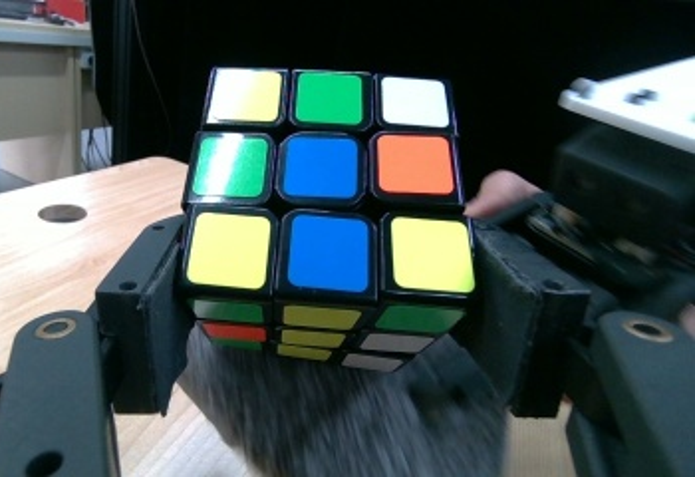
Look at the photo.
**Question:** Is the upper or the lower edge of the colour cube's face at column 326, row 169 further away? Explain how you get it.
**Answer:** Normal (right, down, forward): x=0.08, y=-0.42, z=-0.90
Result: Upper

